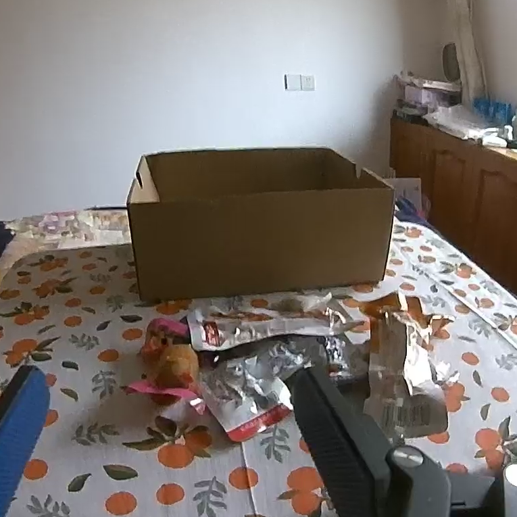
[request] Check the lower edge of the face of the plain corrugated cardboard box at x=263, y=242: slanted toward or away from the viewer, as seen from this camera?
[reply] away
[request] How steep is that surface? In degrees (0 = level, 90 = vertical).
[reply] 87°
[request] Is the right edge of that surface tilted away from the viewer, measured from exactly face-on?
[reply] yes
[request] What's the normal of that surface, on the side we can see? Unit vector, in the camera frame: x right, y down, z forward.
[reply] (0.20, 0.48, -0.86)
